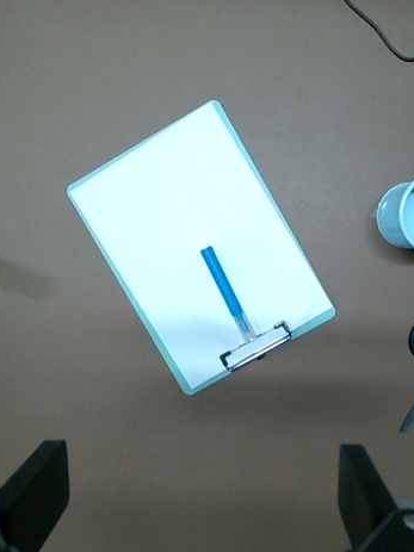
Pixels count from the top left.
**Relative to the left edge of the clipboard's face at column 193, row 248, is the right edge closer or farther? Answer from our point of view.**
closer

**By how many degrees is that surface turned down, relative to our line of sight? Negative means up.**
0

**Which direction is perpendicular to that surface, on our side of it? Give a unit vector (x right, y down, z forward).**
(-0.11, 0.06, -0.99)

